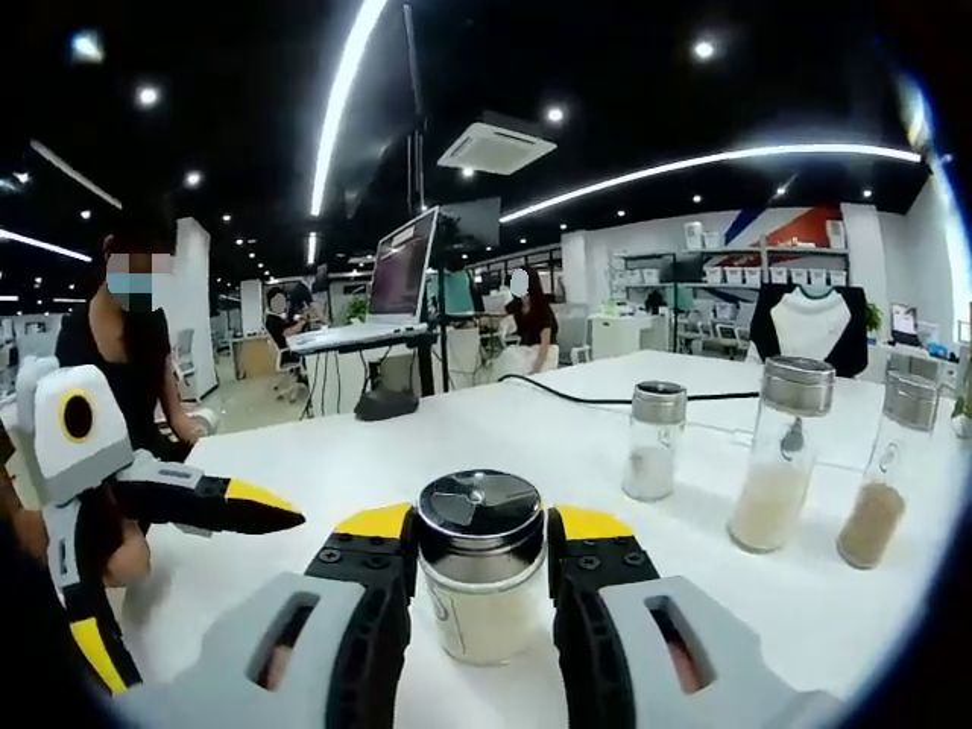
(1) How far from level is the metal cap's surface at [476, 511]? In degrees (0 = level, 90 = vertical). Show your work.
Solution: Normal (right, down, forward): [-0.02, -0.96, -0.26]
Up: [-0.04, -0.98, -0.18]
Result: 5 deg
